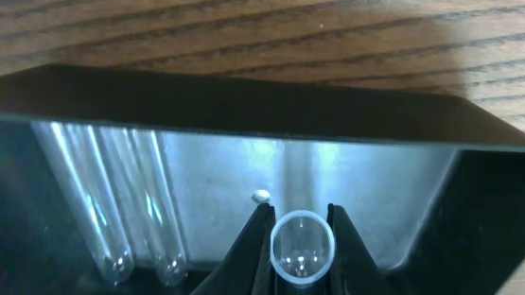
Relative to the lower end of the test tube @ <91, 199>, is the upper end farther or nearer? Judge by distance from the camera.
Nearer
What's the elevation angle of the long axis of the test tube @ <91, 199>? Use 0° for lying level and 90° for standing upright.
1 degree
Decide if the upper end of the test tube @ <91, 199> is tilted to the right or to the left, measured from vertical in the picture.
To the left
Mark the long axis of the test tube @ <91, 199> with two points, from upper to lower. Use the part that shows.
<58, 116> and <124, 280>
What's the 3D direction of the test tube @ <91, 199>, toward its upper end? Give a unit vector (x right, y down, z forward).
[0.01, -0.81, -0.59]
